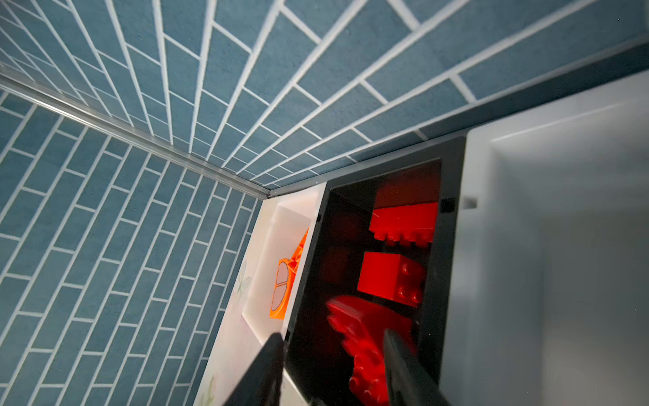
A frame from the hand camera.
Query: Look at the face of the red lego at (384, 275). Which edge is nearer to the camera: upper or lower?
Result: lower
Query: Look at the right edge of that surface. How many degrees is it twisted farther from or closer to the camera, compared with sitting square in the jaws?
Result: closer by 49°
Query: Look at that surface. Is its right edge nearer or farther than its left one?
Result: nearer
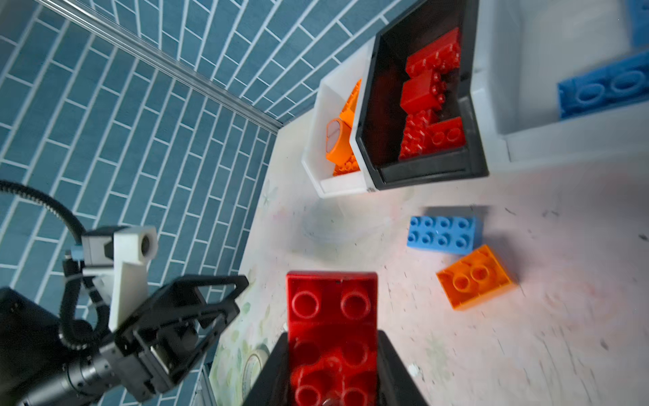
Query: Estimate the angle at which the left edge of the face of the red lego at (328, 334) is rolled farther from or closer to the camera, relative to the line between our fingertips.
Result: farther by 3°
